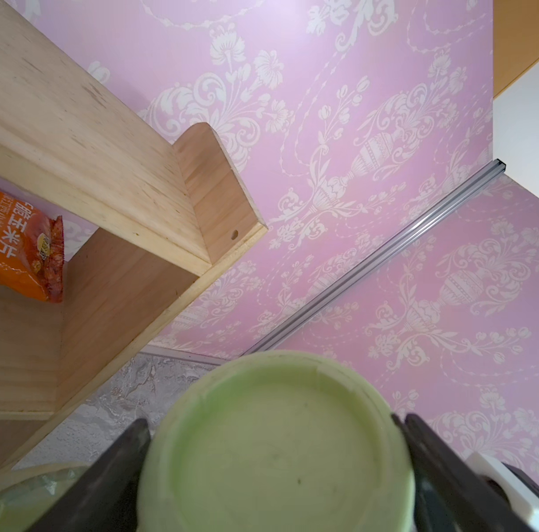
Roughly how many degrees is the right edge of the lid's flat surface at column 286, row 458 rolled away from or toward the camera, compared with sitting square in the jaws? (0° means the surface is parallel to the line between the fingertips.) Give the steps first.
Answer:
Normal (right, down, forward): x=-0.14, y=-0.80, z=-0.59
Line between the fingertips: x=1.00, y=0.00, z=-0.03
Result: toward by 7°
